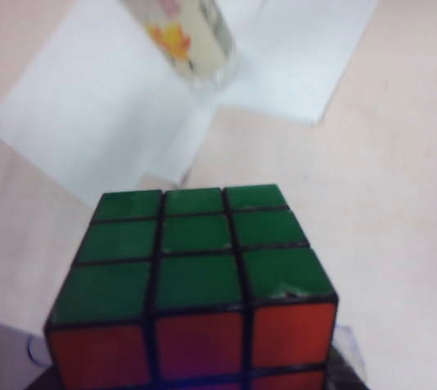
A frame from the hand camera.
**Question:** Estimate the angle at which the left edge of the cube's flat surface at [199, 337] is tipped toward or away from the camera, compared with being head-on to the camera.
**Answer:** 5 degrees toward the camera

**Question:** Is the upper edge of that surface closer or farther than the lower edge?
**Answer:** closer

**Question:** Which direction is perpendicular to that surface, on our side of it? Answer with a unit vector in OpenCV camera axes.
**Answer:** [0.10, 0.40, -0.91]

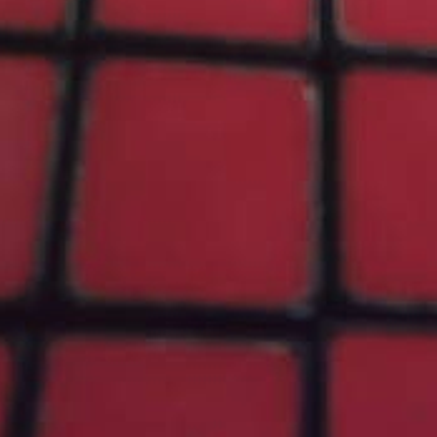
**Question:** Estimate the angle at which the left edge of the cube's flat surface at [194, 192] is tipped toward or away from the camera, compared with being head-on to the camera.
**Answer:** 6 degrees toward the camera

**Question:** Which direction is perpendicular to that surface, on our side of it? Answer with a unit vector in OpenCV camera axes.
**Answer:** [0.11, -0.20, -0.97]

